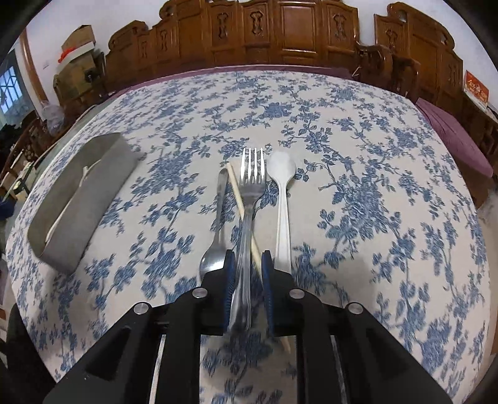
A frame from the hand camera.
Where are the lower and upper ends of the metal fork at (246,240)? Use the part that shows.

(237,332) and (255,148)

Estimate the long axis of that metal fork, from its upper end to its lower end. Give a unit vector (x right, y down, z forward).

x=-0.08, y=0.81, z=-0.58

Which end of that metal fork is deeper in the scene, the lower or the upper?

Upper

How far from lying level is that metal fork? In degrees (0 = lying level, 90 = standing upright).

0°

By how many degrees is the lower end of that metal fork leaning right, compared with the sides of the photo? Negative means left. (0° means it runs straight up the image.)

-5

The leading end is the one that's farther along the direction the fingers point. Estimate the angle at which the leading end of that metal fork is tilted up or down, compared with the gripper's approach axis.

42° up

